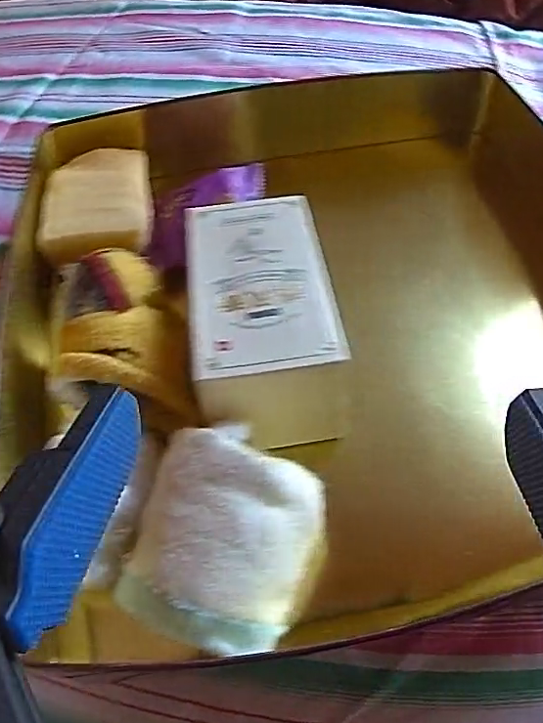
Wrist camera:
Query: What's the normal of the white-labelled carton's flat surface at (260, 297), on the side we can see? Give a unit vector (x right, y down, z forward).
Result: (-0.07, -0.60, -0.80)
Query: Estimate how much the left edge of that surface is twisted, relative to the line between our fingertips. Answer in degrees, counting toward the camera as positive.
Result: -1
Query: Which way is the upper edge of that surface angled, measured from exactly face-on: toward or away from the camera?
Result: Away from the camera.
